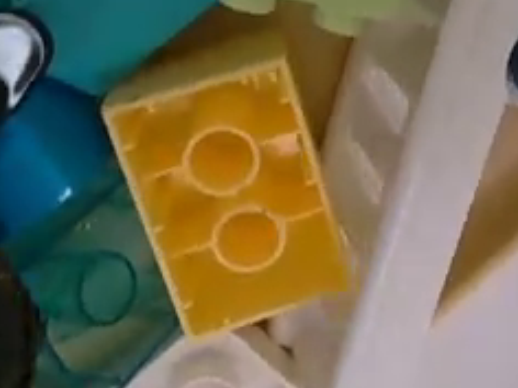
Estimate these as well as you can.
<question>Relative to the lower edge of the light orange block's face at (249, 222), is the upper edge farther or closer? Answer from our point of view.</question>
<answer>Closer.</answer>
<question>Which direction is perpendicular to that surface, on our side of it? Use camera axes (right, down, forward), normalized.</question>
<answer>x=-0.03, y=0.39, z=-0.92</answer>
